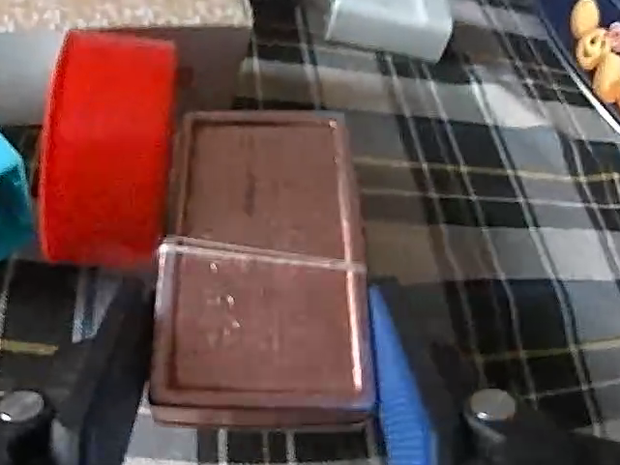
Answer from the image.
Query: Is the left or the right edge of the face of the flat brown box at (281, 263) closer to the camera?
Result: left
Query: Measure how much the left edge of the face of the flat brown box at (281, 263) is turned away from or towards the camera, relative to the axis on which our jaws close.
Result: 6° towards
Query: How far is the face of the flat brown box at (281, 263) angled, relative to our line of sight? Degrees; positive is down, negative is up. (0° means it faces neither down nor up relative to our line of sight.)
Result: -27
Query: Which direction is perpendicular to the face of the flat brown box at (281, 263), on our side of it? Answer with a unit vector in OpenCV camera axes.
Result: x=0.19, y=-0.50, z=-0.85
